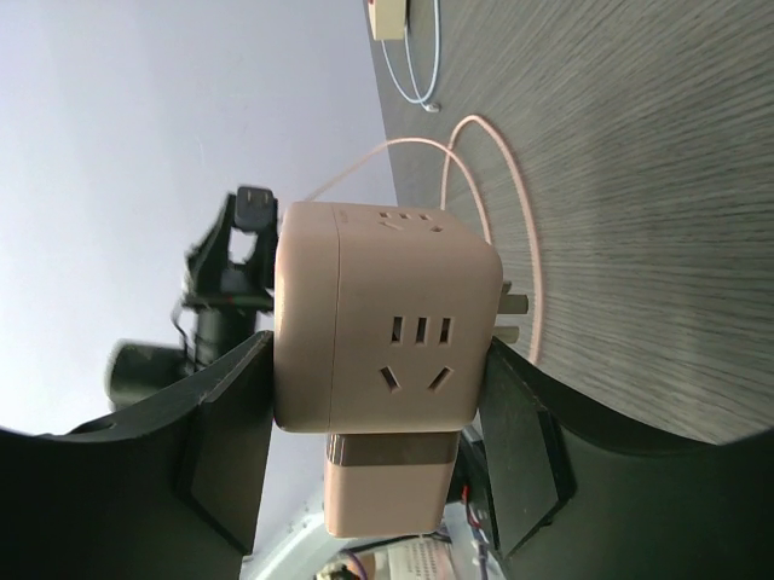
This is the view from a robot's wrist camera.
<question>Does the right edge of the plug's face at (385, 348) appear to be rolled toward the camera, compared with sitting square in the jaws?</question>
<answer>no</answer>
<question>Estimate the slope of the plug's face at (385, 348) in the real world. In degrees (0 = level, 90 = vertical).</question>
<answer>89°</answer>
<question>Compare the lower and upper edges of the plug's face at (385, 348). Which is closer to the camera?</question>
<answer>upper</answer>
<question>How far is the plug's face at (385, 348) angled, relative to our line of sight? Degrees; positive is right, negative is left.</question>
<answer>10</answer>
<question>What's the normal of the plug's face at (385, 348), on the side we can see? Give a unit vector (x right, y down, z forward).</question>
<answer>x=0.15, y=0.34, z=-0.93</answer>
